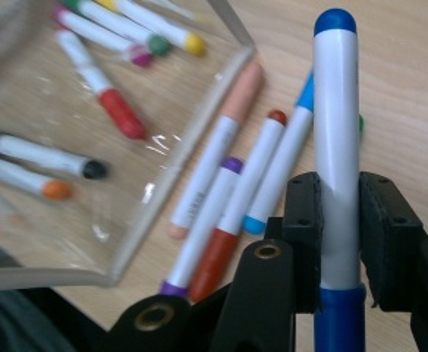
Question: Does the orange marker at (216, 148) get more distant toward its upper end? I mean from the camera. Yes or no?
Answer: Yes

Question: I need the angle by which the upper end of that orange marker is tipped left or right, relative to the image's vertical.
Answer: Right by 26 degrees

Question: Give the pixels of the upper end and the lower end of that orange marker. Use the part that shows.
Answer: (258, 63) and (173, 237)

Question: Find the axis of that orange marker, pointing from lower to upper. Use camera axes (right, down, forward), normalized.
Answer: x=0.42, y=-0.90, z=0.08

